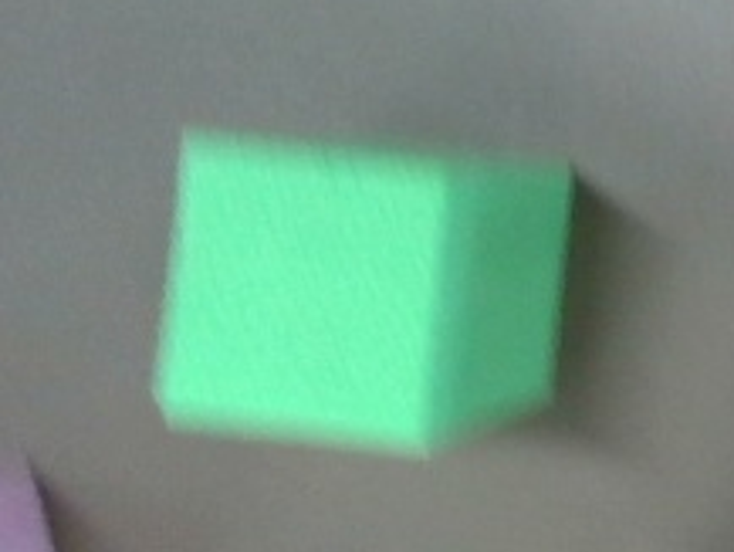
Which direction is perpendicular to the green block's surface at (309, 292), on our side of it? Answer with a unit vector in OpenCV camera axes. [-0.51, 0.09, -0.86]
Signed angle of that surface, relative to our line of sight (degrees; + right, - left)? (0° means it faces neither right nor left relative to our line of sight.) -33
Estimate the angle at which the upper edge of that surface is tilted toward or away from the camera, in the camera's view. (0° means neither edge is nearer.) 7 deg toward
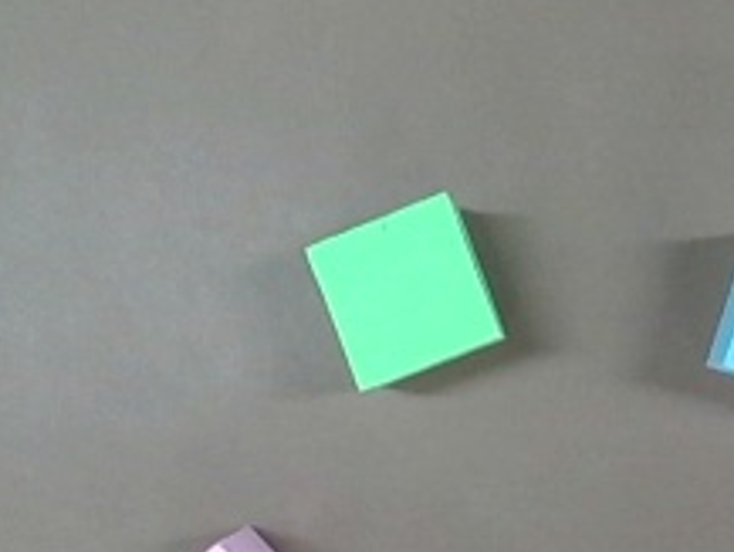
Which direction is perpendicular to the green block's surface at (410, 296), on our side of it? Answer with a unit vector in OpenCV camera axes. [-0.13, -0.06, -0.99]
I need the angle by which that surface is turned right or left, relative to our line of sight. 5 deg left
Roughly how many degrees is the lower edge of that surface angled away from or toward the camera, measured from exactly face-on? 3 deg toward
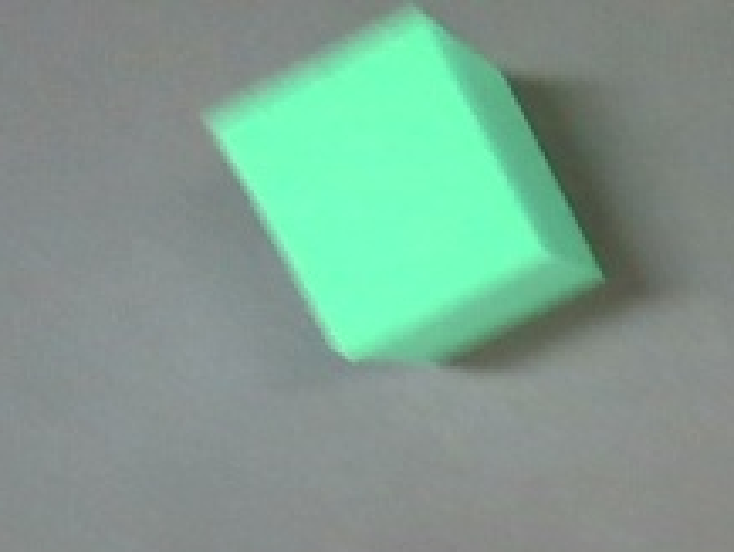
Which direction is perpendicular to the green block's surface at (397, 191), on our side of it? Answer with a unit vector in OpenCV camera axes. [-0.36, -0.07, -0.93]
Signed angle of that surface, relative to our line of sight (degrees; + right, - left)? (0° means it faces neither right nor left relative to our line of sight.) -20
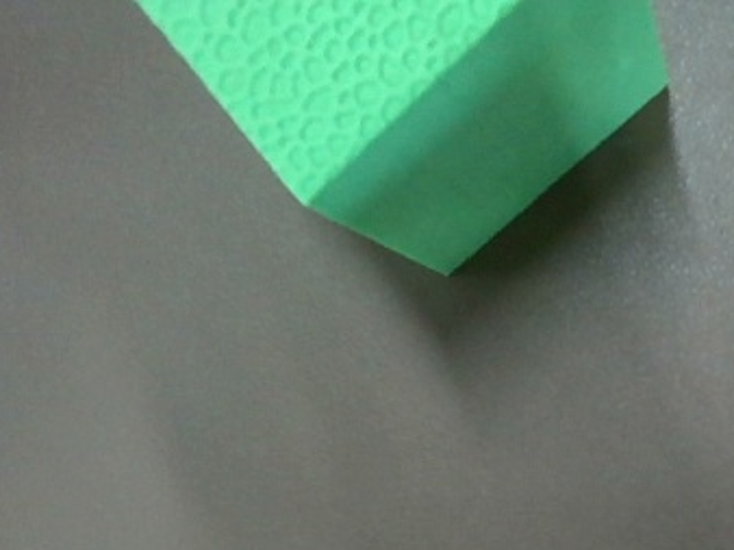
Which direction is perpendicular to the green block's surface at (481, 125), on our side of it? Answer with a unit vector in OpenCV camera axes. [0.56, 0.74, -0.37]
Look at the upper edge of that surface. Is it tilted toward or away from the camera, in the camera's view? Toward
